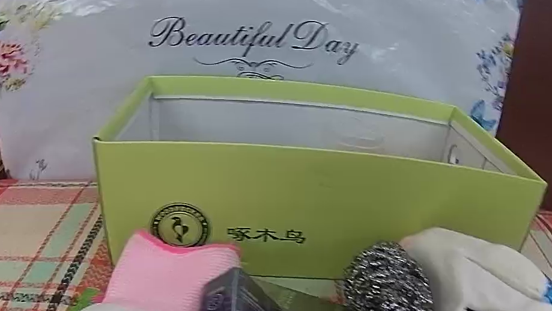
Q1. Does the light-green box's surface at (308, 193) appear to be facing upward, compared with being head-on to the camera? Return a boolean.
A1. False

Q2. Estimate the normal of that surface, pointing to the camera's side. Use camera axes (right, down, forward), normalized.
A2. (0.06, 0.40, -0.91)

